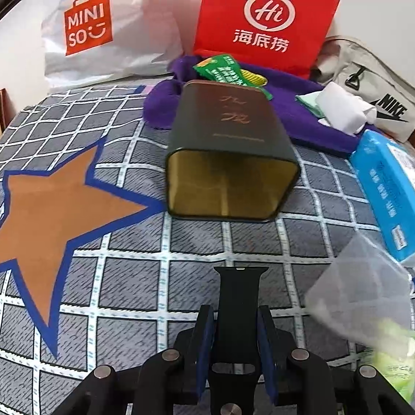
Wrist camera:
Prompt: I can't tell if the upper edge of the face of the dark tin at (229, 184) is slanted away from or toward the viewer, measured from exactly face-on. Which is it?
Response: Toward

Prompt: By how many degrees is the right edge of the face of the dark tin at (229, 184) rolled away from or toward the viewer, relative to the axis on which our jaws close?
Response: 5 degrees away

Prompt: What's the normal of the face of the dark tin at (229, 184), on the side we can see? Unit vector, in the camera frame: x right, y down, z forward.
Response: (0.02, 0.78, -0.62)

